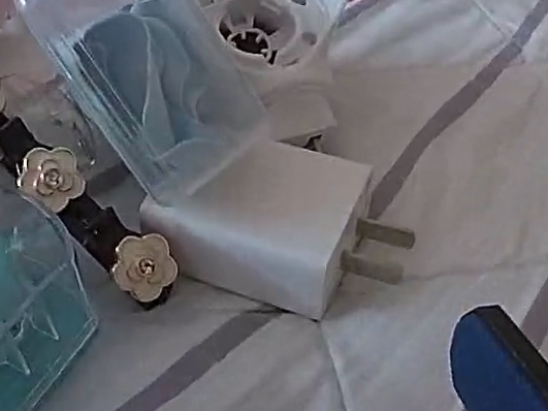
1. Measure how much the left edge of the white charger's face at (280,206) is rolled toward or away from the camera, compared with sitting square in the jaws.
3 degrees away
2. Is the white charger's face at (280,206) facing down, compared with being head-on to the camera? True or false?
false
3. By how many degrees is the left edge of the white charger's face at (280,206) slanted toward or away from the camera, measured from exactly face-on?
5 degrees toward
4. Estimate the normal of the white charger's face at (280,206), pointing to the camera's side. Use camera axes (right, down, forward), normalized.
[0.06, -0.67, -0.74]
